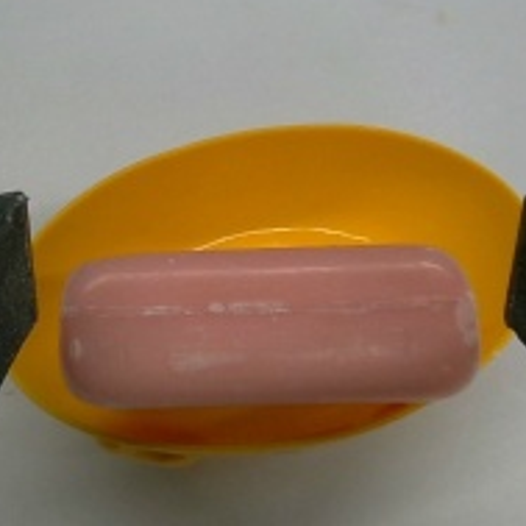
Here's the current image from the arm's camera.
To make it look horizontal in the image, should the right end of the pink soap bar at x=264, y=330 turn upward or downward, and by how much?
0 deg

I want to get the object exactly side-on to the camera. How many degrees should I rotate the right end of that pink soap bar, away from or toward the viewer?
turn it 6 deg toward the viewer

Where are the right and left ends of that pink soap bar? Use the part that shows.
x=476, y=329 and x=61, y=331

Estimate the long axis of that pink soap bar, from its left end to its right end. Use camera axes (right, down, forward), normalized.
[1.00, -0.01, 0.09]

